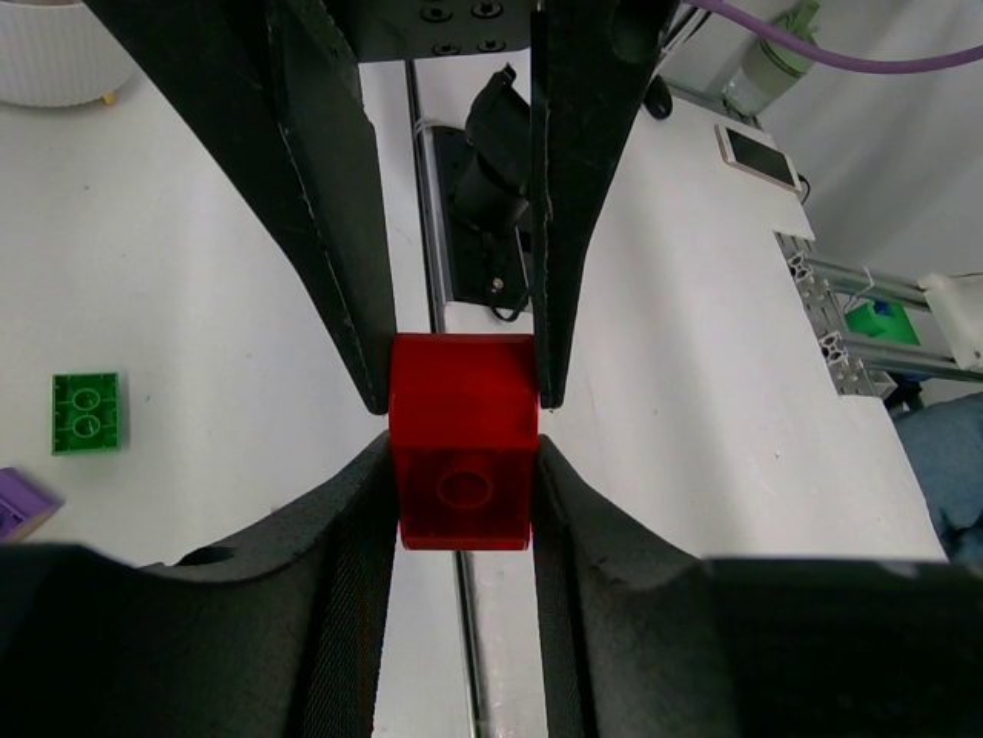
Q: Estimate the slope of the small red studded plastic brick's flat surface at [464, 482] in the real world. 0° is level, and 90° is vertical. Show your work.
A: Normal (right, down, forward): (0.00, 0.56, -0.83)
Up: (0.44, -0.42, -0.79)
Result: 65°
